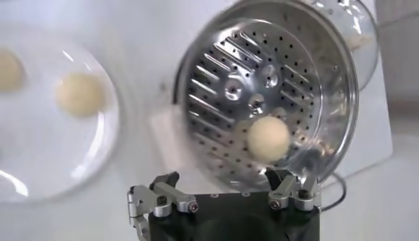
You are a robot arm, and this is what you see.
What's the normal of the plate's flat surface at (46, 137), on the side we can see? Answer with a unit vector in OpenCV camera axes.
(0.26, 0.06, -0.97)
